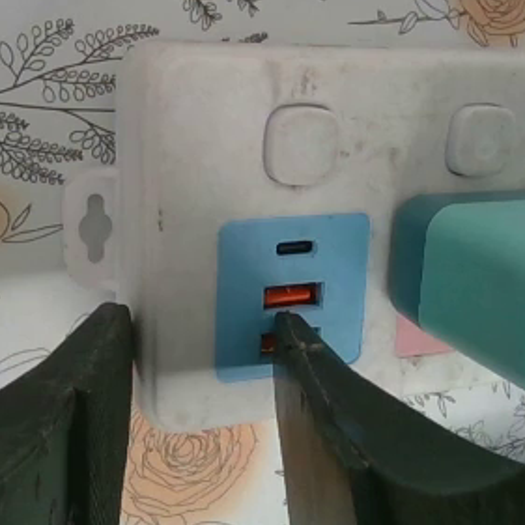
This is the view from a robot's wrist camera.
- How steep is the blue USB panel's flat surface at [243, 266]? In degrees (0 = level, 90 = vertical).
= 3 degrees.
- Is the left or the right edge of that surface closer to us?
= The left edge.
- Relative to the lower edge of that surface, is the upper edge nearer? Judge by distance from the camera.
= Yes.
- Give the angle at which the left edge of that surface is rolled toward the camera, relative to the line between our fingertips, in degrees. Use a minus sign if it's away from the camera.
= 19
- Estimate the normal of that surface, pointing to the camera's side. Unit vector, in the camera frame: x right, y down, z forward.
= x=0.39, y=0.33, z=-0.86
